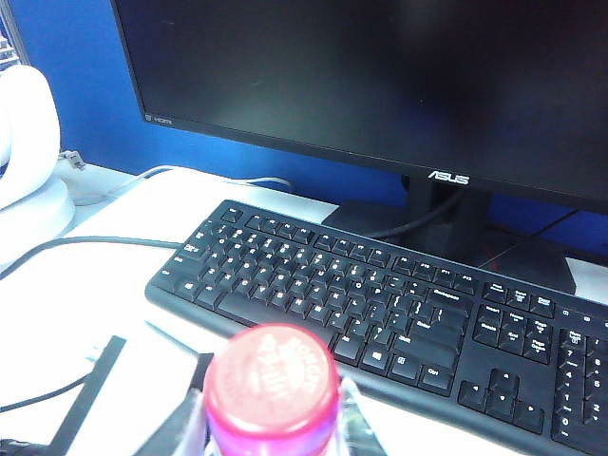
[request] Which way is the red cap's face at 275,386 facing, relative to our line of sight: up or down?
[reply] up
